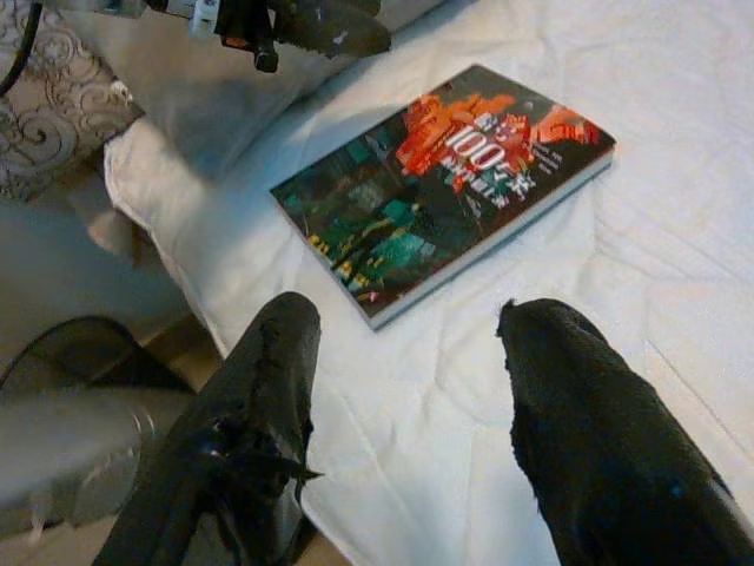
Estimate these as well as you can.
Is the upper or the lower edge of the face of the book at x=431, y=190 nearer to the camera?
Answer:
lower
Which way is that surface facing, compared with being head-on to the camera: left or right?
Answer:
left
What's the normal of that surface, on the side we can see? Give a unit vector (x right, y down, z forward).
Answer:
(-0.25, -0.52, -0.82)
